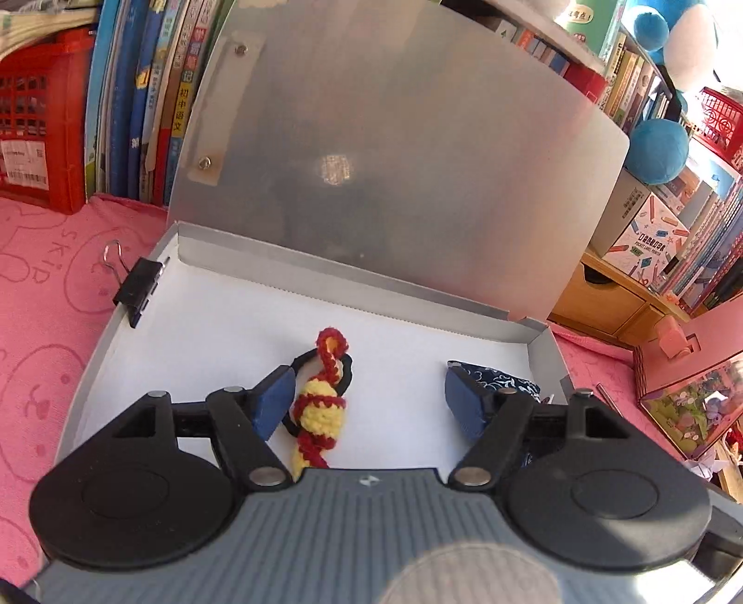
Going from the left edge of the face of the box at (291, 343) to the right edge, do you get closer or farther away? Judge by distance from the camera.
Farther away.

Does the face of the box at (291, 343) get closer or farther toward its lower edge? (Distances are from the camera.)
Closer.

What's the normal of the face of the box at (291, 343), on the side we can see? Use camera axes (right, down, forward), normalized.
x=0.39, y=-0.63, z=-0.67

